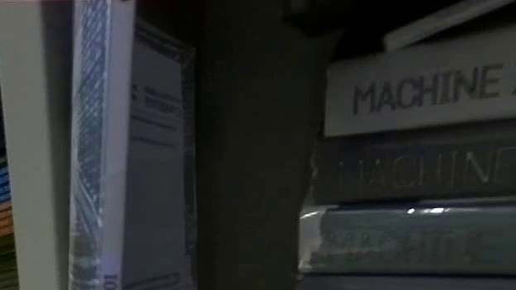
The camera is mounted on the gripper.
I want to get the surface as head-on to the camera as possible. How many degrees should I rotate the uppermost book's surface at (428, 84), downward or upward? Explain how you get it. Normal (right, down, forward): (-0.17, 0.15, -0.97)
Result: turn it up by 5°
